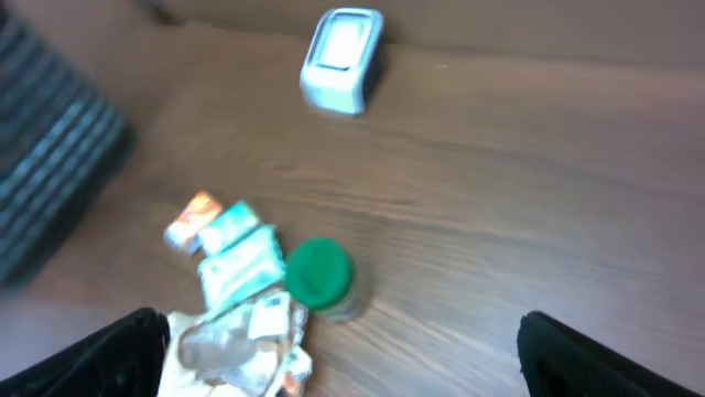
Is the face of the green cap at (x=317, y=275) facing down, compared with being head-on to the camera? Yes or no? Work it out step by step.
Normal (right, down, forward): [-0.28, -0.43, -0.86]
Result: No.

